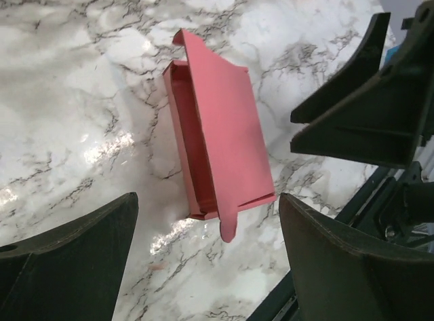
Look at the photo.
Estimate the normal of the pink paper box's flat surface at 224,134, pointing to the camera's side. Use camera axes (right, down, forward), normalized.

x=0.84, y=-0.21, z=-0.51

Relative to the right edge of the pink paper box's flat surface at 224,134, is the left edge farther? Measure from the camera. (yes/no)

No

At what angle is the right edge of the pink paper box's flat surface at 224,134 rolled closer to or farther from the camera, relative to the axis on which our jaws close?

Farther from the camera by 57°

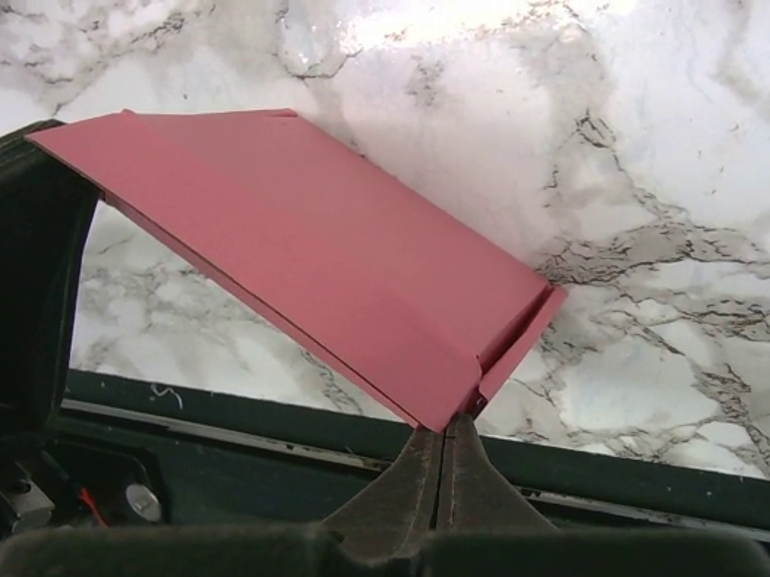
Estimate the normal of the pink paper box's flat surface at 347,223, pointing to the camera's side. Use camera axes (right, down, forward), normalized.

x=0.37, y=-0.77, z=-0.52

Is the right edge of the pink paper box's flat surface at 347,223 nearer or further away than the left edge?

Further away

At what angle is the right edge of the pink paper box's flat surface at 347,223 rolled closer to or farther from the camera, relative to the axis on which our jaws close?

Farther from the camera by 27°

